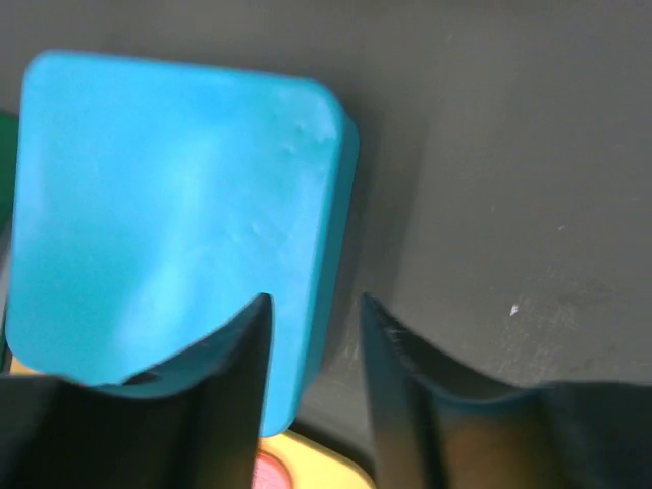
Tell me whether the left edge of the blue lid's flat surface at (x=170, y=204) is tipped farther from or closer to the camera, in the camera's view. Farther from the camera
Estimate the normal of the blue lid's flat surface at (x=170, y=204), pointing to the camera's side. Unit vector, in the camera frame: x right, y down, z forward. (-0.23, 0.09, -0.97)
